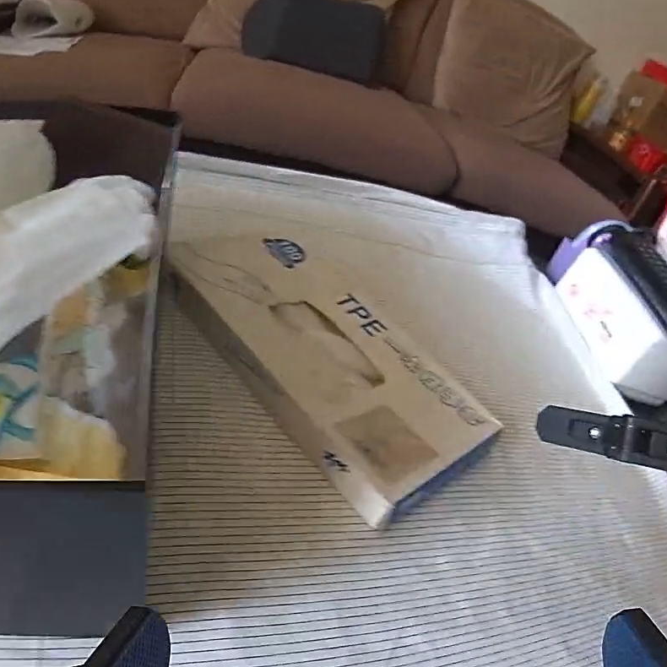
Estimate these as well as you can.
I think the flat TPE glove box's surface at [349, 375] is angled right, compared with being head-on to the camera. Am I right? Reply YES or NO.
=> YES
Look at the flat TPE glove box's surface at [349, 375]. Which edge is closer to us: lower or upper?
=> lower
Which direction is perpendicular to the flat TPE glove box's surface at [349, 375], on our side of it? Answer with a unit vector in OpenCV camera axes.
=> x=0.33, y=-0.76, z=-0.56
